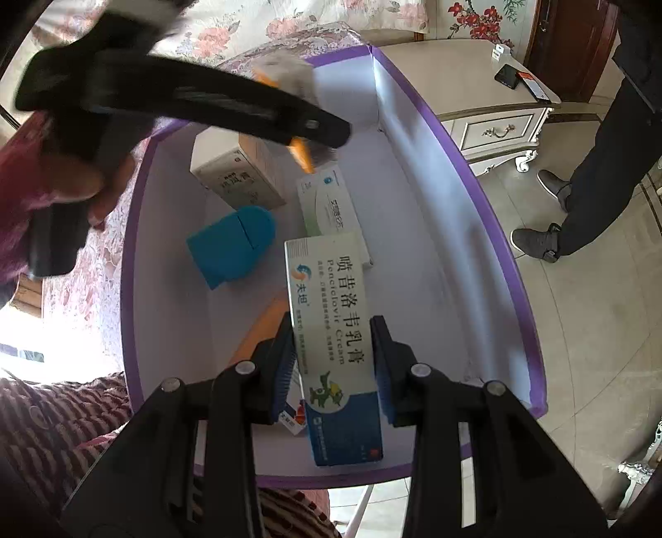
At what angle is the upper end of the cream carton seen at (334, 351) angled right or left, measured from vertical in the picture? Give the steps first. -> Ends: upper (321, 235); lower (347, 464)
Result: 6 degrees left.
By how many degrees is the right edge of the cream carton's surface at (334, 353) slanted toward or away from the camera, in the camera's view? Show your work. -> Normal (right, down, forward): x=-0.07, y=-0.16, z=-0.98
Result: 3 degrees toward the camera.
